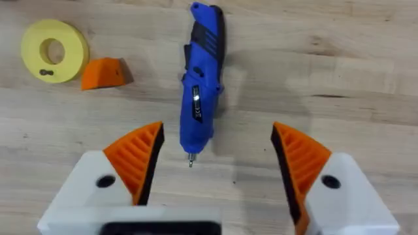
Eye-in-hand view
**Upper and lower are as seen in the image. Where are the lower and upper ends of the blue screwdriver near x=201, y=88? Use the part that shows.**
x=190, y=166 and x=214, y=5

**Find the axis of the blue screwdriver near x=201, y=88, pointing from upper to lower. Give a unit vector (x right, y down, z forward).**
(-0.15, 0.98, 0.13)

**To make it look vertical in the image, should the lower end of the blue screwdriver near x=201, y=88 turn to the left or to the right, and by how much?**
Turn it 8 degrees right

